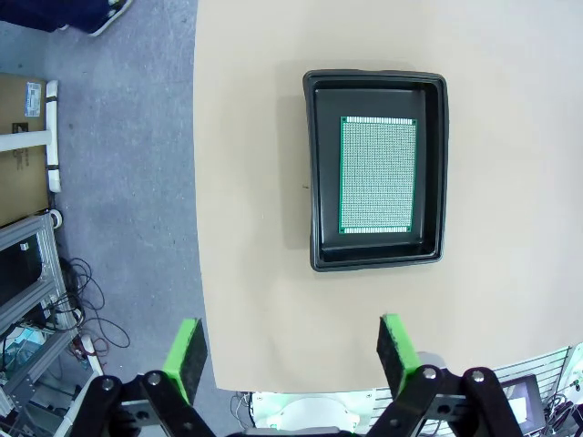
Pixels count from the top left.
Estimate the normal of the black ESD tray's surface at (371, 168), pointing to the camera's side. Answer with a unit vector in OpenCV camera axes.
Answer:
(0.01, 0.26, -0.97)
